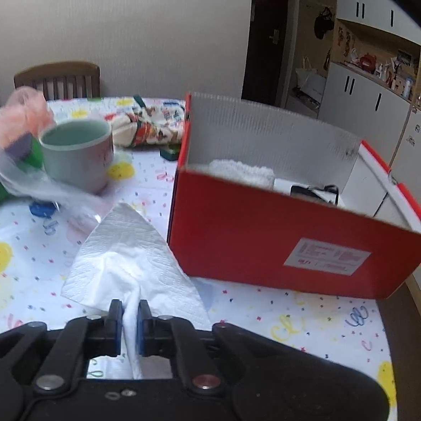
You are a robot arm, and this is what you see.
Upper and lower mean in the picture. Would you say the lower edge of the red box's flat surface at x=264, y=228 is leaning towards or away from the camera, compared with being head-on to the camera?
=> Away from the camera.
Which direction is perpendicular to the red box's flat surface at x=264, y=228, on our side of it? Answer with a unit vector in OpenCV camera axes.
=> x=-0.04, y=0.67, z=-0.74
